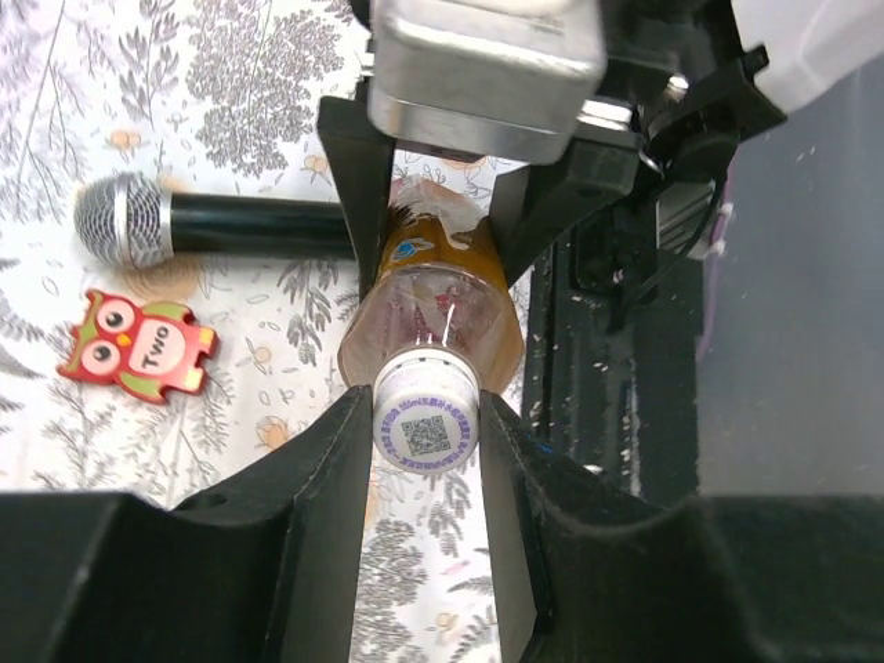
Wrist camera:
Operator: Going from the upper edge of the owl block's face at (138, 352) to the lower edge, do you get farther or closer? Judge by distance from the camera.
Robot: Closer
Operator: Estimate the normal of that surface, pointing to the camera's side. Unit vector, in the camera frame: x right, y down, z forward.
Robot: x=0.29, y=-0.24, z=-0.92
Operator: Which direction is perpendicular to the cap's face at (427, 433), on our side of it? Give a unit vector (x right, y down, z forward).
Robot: x=0.03, y=0.42, z=-0.91
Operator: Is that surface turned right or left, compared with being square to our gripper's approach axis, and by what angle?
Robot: Right by 1 deg
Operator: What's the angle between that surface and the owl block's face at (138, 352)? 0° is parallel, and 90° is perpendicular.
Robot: 42 deg
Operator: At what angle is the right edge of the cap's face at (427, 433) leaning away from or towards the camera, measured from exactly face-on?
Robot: Away by 1 deg
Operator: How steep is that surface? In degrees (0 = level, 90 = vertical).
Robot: 42 deg
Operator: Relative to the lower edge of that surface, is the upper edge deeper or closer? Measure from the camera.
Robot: Closer
